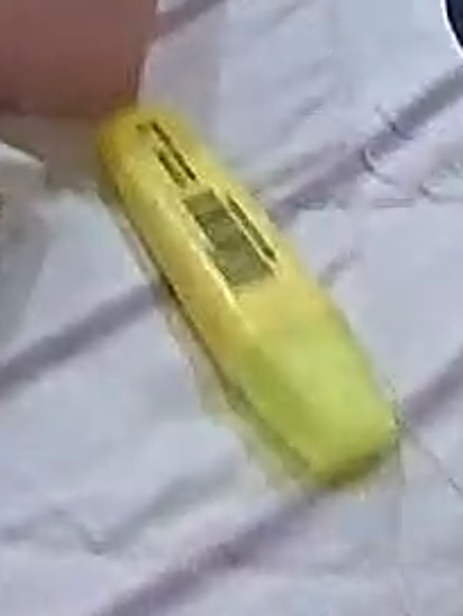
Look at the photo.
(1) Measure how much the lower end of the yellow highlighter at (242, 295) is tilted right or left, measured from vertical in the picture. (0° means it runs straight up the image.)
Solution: Right by 33°.
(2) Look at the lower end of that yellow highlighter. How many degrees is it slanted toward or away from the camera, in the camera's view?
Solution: Toward the camera by 29°.
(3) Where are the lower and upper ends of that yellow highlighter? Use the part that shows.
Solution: (363, 479) and (123, 107)
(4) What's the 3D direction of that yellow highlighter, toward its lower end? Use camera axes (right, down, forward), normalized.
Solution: x=0.46, y=0.75, z=-0.47
